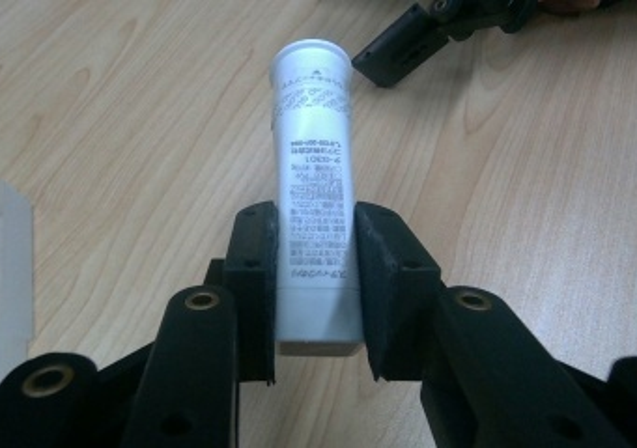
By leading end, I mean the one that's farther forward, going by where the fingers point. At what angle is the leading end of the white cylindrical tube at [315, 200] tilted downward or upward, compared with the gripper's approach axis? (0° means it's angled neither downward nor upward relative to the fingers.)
51 degrees up
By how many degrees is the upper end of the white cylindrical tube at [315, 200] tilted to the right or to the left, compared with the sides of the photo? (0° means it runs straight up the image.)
1 degree left
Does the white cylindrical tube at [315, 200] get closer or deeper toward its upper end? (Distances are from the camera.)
deeper
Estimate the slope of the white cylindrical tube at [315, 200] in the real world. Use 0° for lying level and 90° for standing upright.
7 degrees
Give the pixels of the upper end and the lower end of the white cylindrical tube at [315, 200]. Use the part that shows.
[313, 39] and [317, 355]
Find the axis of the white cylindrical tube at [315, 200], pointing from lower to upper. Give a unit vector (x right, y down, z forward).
(-0.01, -0.93, 0.37)
